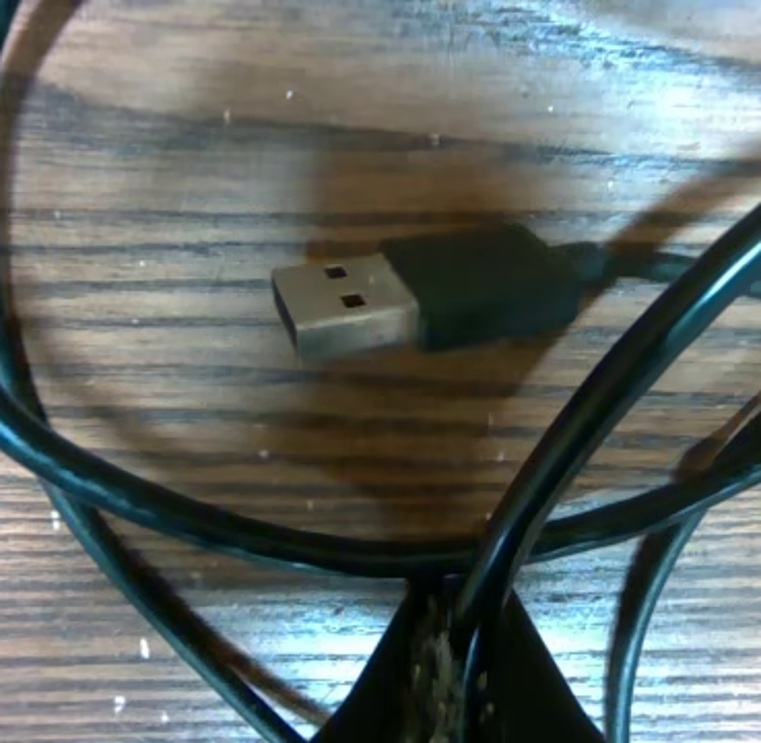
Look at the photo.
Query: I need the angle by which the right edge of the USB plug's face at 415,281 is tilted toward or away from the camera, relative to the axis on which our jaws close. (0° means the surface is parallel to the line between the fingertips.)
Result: 4° toward
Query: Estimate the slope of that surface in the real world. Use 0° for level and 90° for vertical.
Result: 64°
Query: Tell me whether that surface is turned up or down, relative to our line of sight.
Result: up
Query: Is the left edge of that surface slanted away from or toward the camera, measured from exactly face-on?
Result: away
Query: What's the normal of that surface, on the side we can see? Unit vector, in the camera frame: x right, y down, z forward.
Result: (-0.15, -0.74, -0.65)
